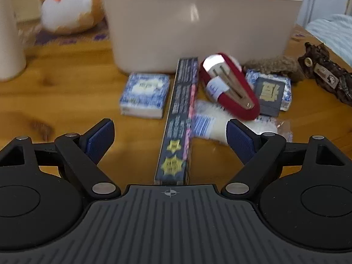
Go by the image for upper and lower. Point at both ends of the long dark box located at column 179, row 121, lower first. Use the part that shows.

column 168, row 186 and column 189, row 56

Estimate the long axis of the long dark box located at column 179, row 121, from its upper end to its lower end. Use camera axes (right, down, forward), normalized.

(-0.13, 0.80, -0.59)

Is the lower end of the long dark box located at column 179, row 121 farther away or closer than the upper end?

Closer.

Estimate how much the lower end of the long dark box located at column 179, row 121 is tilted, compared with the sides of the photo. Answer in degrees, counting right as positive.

-9

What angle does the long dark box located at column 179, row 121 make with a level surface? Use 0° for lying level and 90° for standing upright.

4°.

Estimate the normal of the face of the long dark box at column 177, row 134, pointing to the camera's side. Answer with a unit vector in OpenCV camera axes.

(-0.14, -0.60, -0.79)

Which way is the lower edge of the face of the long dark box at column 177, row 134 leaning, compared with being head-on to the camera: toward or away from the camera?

Toward.

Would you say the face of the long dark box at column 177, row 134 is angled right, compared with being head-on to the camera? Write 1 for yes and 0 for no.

0

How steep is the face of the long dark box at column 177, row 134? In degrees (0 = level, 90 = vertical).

12°.

